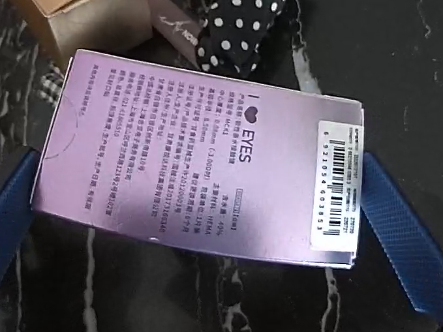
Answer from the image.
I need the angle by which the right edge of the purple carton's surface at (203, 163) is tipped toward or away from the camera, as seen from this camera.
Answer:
away by 1°
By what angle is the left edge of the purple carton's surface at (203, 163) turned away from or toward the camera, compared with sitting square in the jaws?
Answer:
toward by 1°
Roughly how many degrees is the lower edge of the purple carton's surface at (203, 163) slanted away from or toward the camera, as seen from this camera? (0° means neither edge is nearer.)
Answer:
toward by 10°
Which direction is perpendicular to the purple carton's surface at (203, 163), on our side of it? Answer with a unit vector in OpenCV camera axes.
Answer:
(0.06, -0.16, -0.99)
